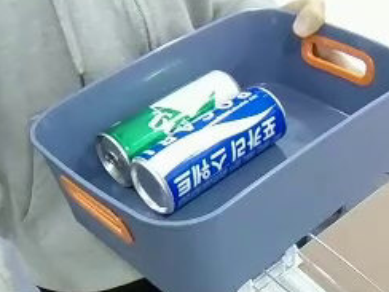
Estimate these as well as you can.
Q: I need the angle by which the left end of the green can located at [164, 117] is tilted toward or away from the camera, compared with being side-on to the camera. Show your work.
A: Ends: left [98, 159]; right [232, 76]
Axis, right to left (right, down, forward): [-0.74, 0.50, -0.46]
Result: toward by 27 degrees
